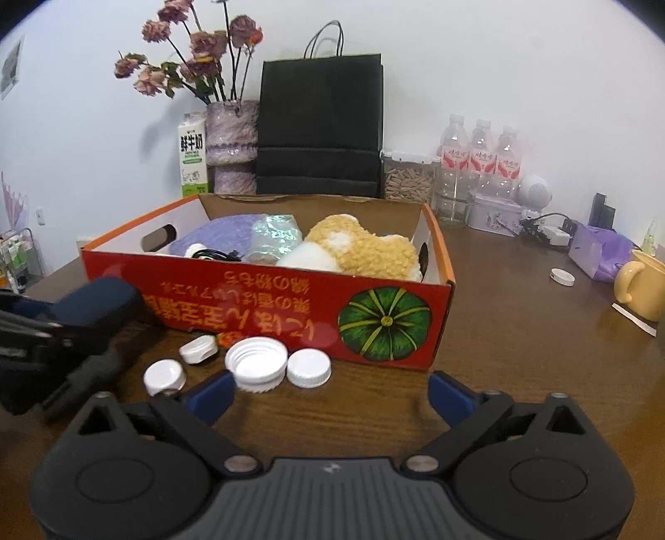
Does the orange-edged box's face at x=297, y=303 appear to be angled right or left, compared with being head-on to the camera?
left
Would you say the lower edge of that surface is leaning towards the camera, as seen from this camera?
no
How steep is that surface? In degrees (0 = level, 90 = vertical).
88 degrees
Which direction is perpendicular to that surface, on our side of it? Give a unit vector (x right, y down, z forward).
[-0.18, 0.45, -0.88]
